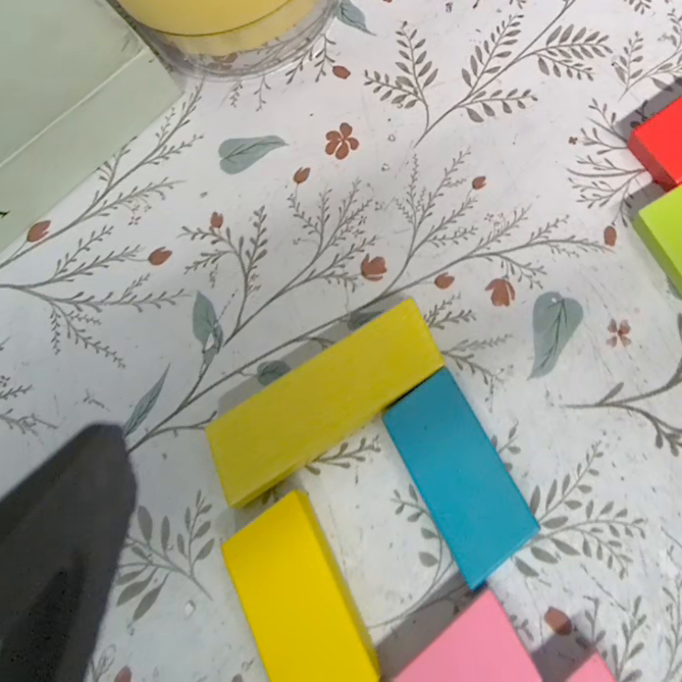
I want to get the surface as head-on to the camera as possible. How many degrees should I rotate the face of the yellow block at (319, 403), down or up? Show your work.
Normal (right, down, forward): x=-0.20, y=-0.17, z=-0.97
Result: turn it 6 degrees down

